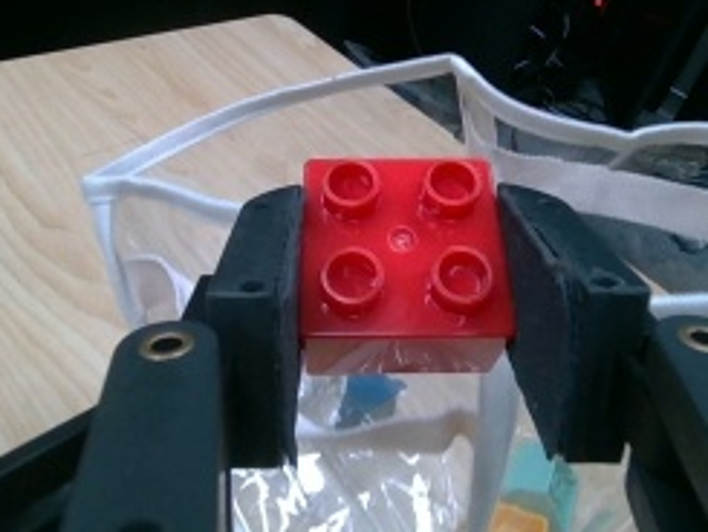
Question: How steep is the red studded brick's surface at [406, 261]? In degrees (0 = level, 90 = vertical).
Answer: 22°

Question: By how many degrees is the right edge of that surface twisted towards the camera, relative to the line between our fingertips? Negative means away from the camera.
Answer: 1

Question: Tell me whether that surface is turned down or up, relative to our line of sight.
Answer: up

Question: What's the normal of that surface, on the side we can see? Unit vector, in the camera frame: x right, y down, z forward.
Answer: [0.01, -0.44, -0.90]

